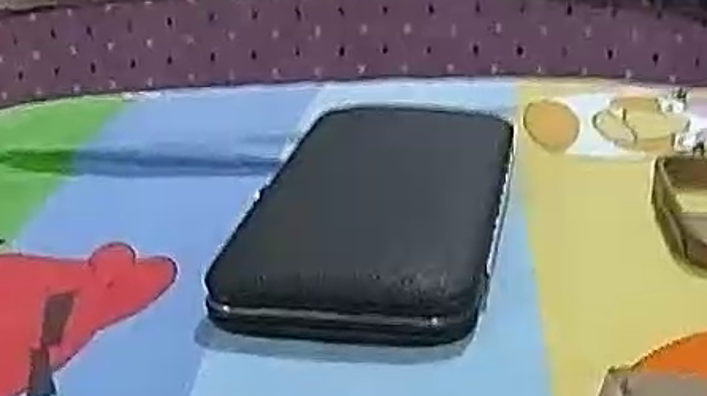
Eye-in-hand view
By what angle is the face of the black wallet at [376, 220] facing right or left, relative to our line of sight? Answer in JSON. {"direction": "left", "degrees": 2}
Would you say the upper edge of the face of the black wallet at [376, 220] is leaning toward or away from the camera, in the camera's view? away
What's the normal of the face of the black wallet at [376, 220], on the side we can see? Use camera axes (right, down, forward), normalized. [-0.03, -0.90, -0.44]
